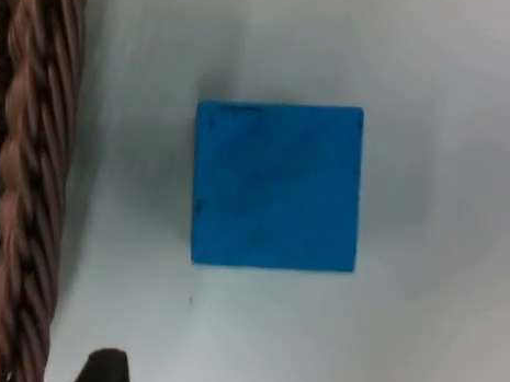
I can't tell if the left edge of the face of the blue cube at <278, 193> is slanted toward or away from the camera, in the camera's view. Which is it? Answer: Toward.
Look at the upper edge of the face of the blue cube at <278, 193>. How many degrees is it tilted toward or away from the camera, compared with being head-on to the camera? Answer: Away by 1 degree.
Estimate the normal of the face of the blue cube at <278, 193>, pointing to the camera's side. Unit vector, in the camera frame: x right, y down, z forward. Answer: (0.11, -0.02, -0.99)
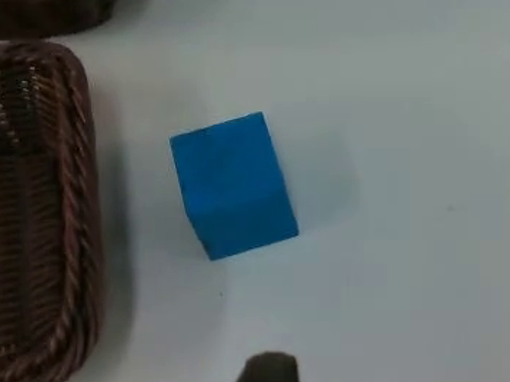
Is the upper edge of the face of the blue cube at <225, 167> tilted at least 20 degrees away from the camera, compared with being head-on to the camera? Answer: Yes.
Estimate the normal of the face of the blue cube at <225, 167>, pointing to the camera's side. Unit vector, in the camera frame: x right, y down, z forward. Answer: (-0.18, -0.52, -0.84)
